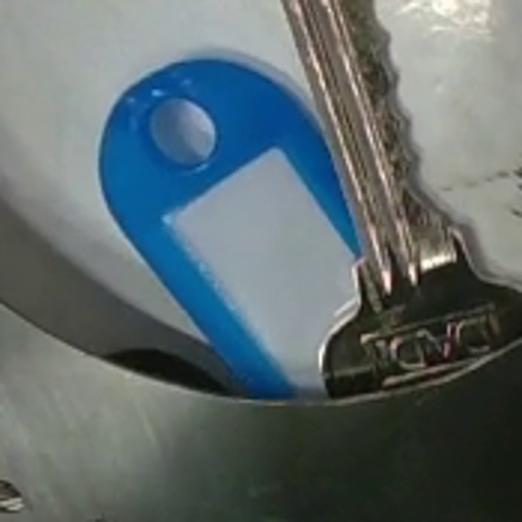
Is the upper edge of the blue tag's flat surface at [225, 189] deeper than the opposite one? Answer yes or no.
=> no
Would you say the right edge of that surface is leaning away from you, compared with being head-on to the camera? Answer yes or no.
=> no
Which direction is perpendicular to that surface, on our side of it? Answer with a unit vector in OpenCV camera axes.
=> [-0.28, 0.26, -0.93]
